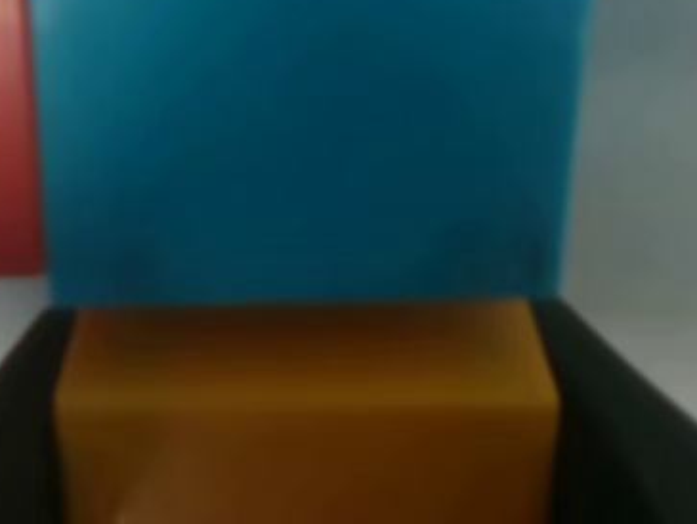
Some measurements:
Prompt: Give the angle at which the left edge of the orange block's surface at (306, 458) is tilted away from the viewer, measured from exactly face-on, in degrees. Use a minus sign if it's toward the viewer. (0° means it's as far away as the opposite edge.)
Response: -2

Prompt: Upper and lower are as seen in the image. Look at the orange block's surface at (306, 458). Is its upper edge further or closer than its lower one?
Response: Closer

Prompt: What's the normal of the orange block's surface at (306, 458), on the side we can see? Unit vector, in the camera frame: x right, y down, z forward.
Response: [0.06, 0.52, -0.85]

